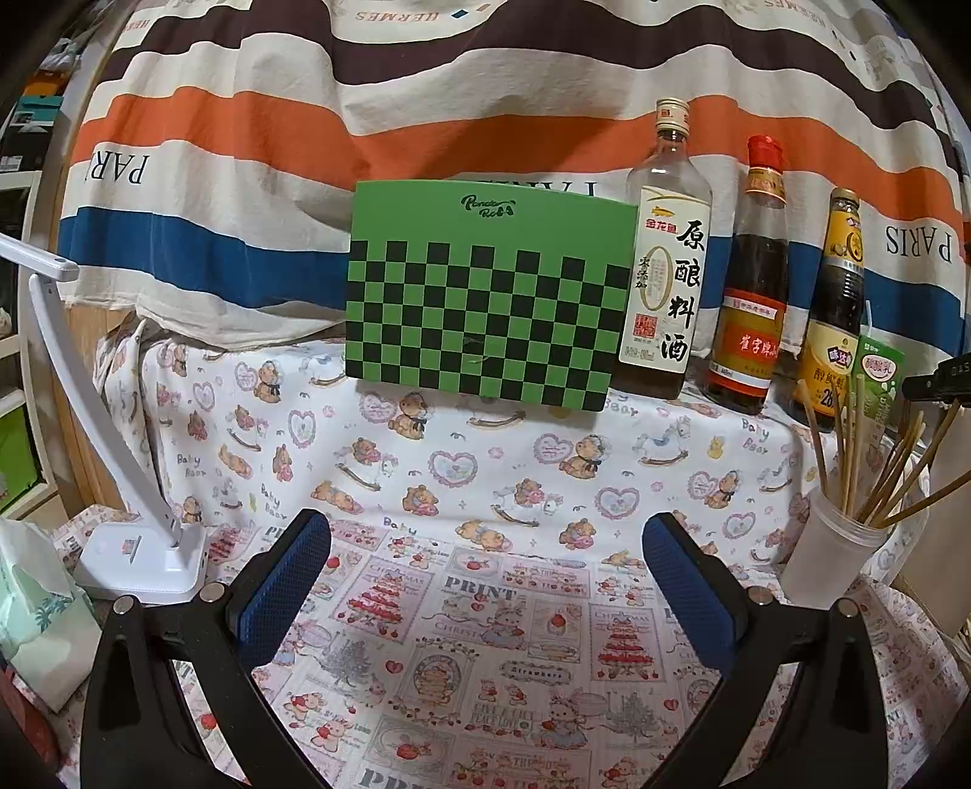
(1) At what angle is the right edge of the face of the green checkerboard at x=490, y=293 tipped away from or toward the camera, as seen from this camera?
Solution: 6° toward
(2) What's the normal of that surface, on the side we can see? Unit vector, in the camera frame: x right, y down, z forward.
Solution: (-0.11, 0.34, -0.93)
